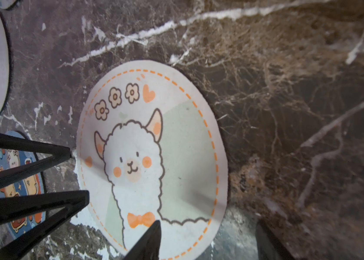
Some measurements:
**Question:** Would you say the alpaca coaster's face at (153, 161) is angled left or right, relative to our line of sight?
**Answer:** left

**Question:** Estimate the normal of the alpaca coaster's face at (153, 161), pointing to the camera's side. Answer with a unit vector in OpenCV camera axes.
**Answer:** [-0.52, 0.06, -0.85]

